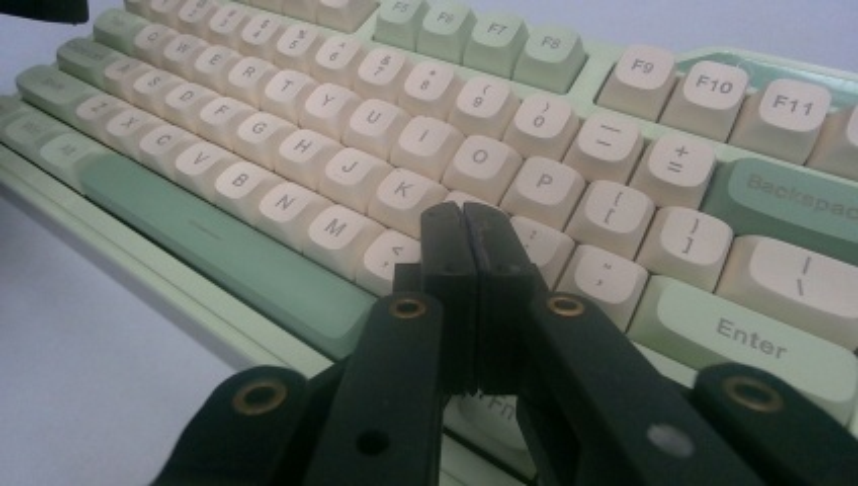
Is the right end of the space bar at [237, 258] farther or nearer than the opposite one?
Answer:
Nearer.
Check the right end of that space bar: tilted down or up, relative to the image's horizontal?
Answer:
Down.
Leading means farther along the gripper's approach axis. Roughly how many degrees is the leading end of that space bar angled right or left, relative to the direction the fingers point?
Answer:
61° left.
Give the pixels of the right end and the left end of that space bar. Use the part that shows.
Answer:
[361, 334] and [86, 166]
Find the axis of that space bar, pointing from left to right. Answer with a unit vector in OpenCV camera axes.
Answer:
(0.84, 0.40, -0.36)
